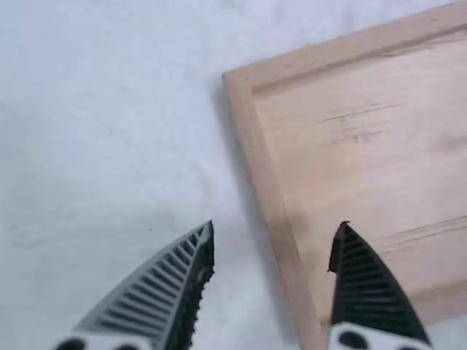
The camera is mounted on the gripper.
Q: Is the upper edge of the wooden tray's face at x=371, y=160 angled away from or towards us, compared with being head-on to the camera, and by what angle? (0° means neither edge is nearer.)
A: away by 4 degrees
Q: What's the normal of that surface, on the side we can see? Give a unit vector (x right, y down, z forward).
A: [-0.02, -0.02, -1.00]
